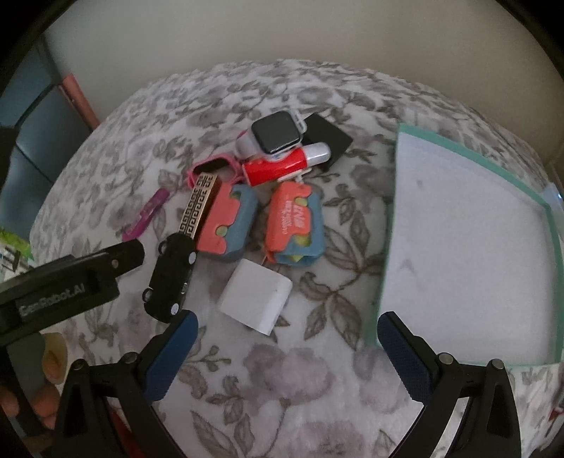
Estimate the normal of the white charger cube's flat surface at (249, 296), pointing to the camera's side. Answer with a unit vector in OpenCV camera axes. (-0.10, -0.50, -0.86)
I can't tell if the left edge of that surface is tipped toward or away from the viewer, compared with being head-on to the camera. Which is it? away
